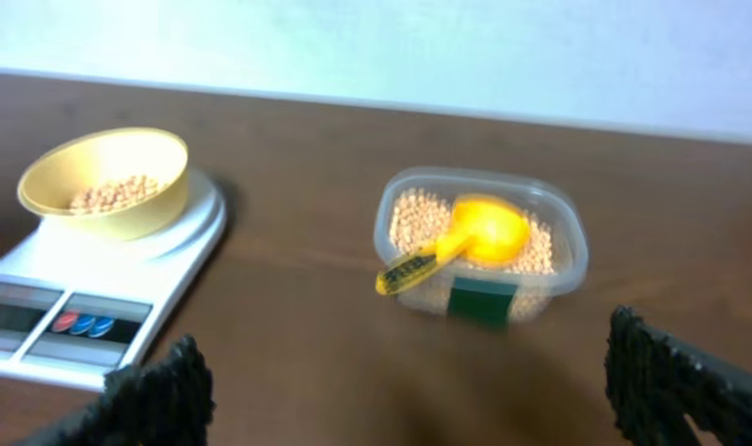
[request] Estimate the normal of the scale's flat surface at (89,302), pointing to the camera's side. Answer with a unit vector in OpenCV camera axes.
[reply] x=0.01, y=-0.67, z=-0.74
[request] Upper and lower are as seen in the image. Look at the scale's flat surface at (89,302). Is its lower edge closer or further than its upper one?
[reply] Closer
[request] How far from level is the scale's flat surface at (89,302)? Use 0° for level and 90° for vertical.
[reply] 7°
